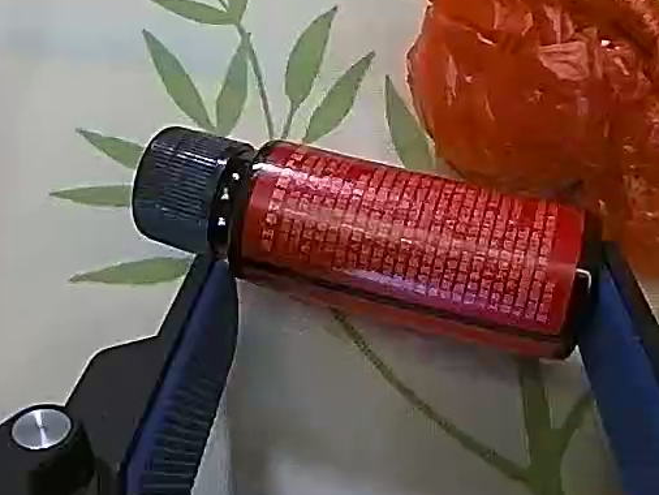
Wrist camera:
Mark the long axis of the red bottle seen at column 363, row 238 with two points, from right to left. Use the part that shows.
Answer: column 591, row 300 and column 139, row 166
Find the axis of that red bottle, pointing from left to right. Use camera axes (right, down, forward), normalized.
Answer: (0.93, 0.29, -0.24)
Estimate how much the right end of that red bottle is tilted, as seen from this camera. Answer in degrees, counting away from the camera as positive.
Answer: -13
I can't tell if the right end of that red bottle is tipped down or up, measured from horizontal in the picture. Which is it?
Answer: down
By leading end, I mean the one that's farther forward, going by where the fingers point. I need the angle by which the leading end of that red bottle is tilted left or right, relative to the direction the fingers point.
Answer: 74 degrees left
